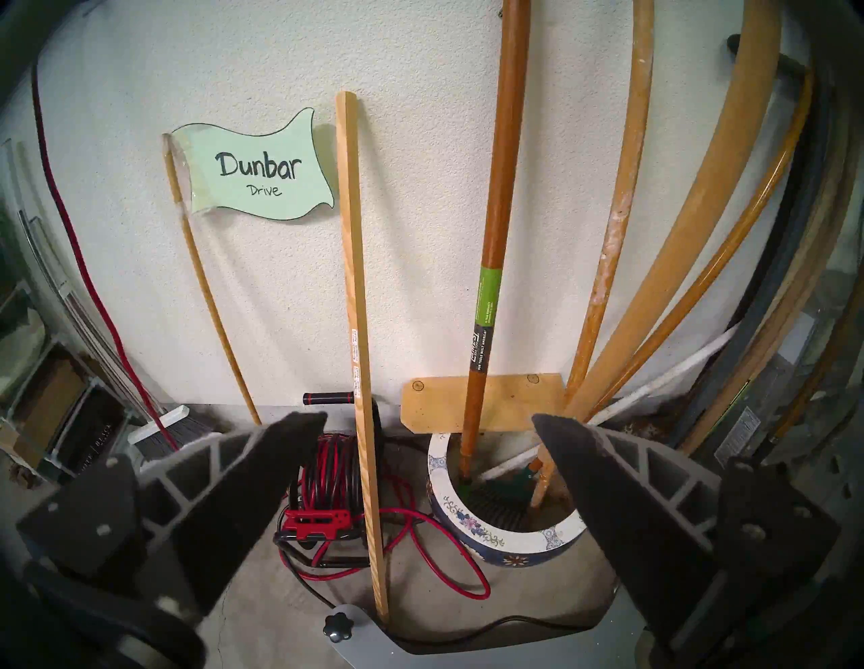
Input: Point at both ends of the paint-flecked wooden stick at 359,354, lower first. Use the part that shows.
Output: 386,623 and 347,91
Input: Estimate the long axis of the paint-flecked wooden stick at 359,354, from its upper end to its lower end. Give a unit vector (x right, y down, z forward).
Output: (0.00, 0.96, 0.28)
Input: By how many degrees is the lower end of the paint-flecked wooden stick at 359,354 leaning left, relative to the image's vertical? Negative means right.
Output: -4
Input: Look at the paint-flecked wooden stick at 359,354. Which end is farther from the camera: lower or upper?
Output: the lower end
